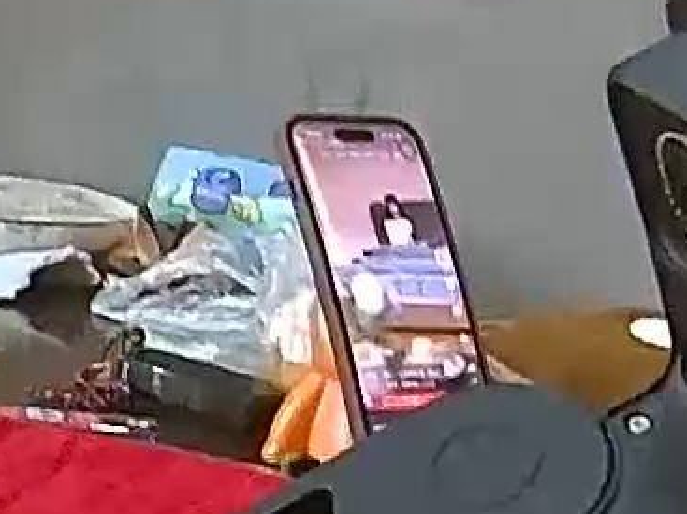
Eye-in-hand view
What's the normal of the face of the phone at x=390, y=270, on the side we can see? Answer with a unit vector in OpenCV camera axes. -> (0.49, -0.32, -0.81)
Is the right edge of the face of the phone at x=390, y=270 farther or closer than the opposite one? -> farther
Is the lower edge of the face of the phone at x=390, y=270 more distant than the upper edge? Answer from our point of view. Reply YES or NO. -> NO
